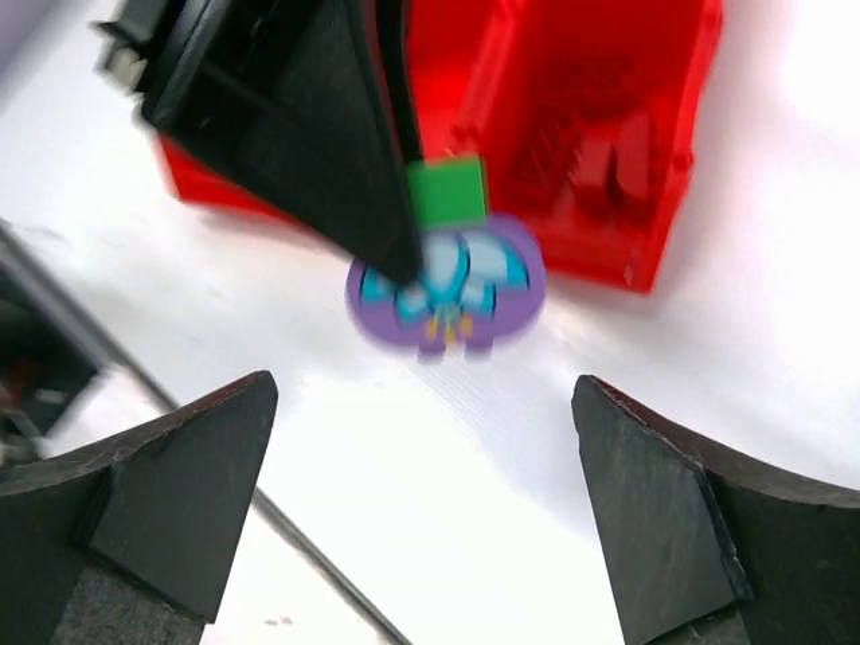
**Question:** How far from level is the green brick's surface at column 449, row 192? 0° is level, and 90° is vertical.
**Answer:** 32°

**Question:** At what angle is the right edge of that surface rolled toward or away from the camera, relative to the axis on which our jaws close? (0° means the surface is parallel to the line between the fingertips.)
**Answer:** Toward by 4°

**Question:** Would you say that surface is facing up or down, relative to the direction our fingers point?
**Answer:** Up

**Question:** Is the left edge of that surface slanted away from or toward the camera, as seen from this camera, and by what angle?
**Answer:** Away by 3°

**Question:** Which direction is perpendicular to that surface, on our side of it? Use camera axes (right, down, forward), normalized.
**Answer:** (-0.10, 0.28, -0.96)

